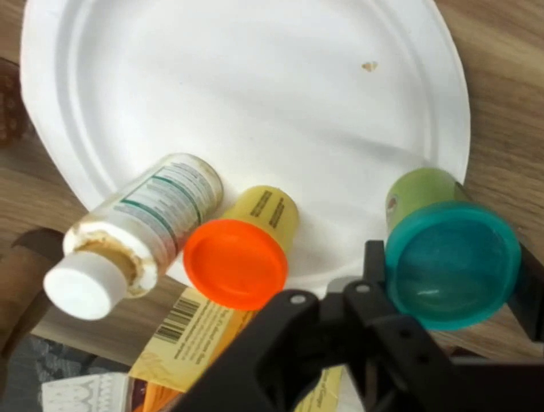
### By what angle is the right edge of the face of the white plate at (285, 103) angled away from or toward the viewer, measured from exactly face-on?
Toward by 17 degrees.

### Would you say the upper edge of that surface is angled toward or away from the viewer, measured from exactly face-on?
Toward.

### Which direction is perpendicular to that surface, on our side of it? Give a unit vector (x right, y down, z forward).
(-0.29, 0.51, -0.81)

